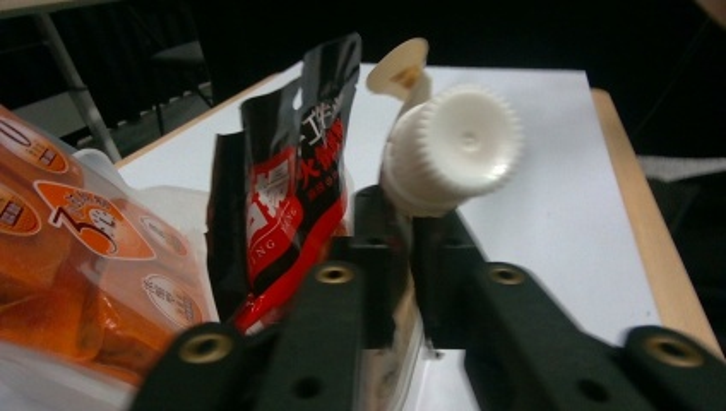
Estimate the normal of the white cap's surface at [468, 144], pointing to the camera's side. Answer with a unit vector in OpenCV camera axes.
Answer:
x=-0.06, y=0.00, z=-1.00
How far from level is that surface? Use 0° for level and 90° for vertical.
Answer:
54°
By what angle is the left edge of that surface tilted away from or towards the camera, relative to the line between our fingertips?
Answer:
3° away
